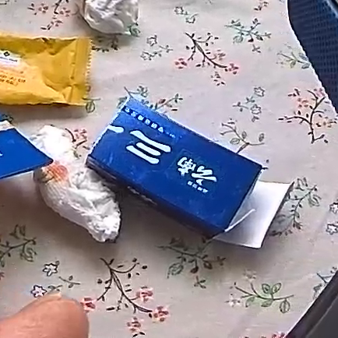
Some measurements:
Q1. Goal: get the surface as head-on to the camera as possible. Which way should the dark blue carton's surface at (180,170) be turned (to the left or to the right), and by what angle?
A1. Turn it 12° left

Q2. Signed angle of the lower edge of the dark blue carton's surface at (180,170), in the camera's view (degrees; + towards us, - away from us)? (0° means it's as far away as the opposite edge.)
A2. 21

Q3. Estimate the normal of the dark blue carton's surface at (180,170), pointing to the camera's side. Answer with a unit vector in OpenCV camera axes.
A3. (0.18, -0.35, -0.92)

